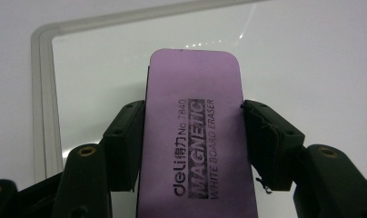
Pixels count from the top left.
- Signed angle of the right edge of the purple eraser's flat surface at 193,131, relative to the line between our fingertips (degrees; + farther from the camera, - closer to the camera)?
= 3
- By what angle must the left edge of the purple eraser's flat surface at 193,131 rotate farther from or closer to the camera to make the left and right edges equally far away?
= Turn it 8 degrees farther from the camera.
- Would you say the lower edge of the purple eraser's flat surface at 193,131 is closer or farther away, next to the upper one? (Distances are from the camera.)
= Closer.
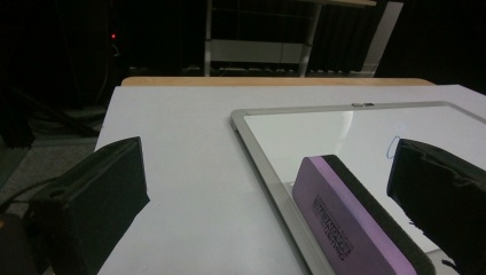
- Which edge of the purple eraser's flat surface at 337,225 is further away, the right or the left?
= The left edge.
